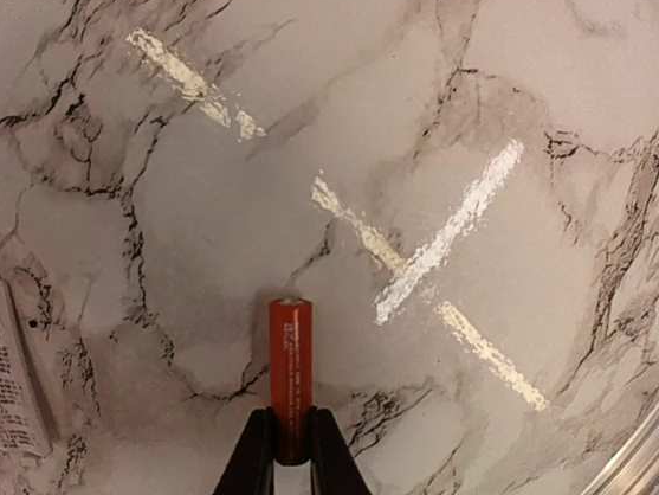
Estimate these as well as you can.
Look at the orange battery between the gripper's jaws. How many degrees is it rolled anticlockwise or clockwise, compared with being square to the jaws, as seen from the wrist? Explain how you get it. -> Ends: upper (x=291, y=297); lower (x=292, y=464)
Axis, lower to upper (right, down, forward): [-0.01, -1.00, -0.02]
Fingers: [-0.09, -0.47, 0.88]
Result: 1° clockwise
